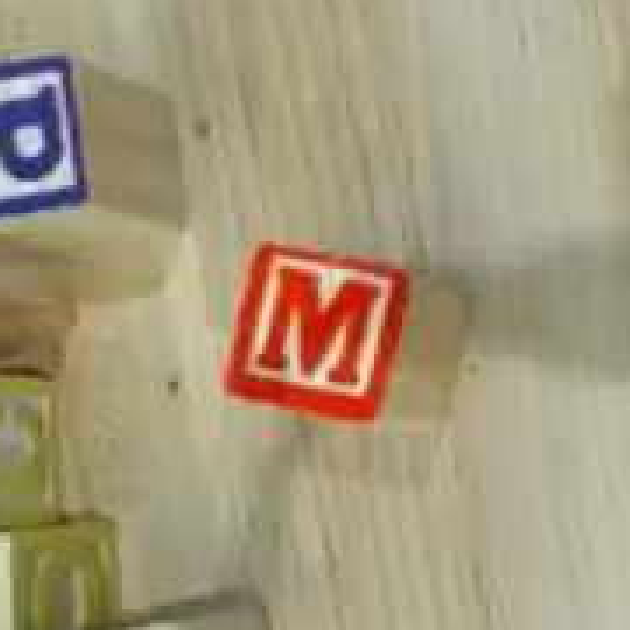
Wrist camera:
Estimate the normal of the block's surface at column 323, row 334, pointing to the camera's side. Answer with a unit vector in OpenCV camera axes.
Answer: [-0.45, -0.11, -0.89]
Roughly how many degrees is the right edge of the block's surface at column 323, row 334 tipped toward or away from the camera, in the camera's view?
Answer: 27° toward the camera.
